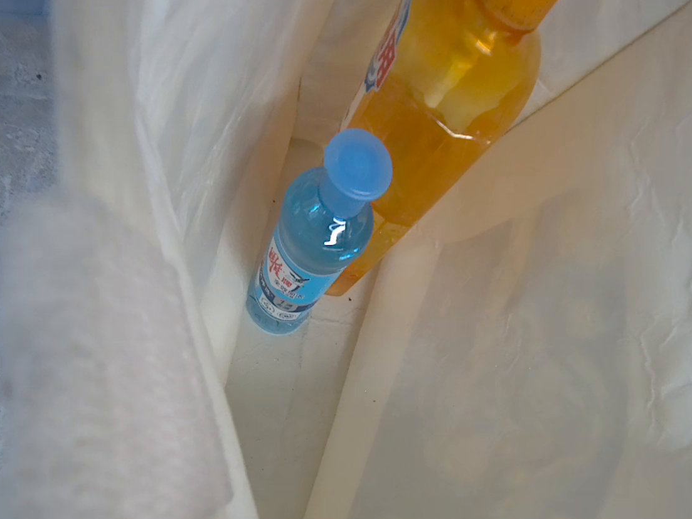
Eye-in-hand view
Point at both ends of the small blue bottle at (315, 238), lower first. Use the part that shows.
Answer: (260, 328) and (376, 137)
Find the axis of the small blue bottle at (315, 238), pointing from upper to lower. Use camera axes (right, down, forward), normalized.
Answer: (-0.42, 0.50, 0.75)
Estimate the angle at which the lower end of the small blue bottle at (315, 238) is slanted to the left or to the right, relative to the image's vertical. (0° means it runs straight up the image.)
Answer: 31 deg left.
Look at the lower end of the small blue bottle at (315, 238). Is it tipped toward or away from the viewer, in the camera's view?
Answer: Away.
